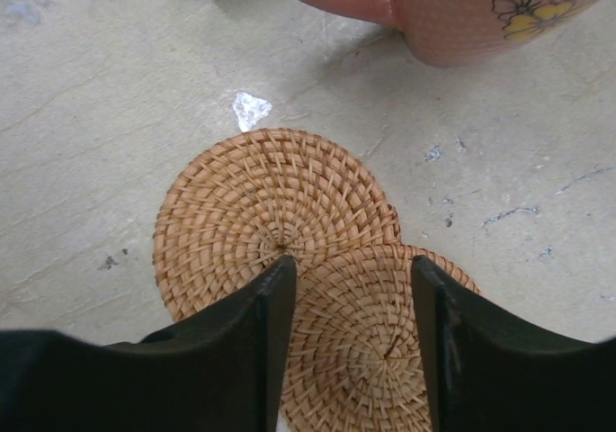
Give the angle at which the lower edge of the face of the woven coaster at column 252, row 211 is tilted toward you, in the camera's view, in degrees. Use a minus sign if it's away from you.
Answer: 2
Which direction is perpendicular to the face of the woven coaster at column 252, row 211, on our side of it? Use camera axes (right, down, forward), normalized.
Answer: (-0.06, -0.02, -1.00)
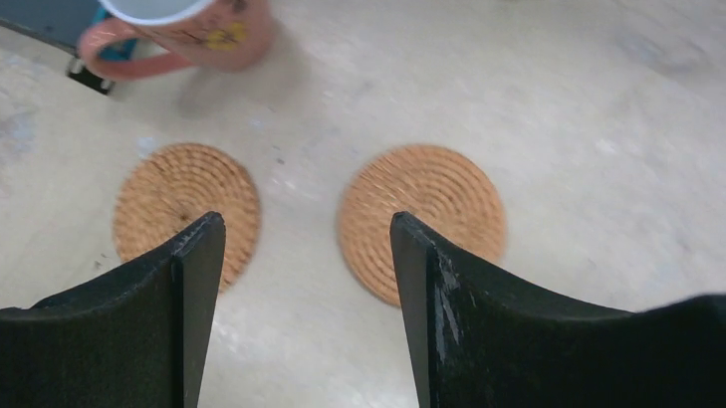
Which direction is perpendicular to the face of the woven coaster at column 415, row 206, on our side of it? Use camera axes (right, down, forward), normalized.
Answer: (-0.09, -0.07, -0.99)
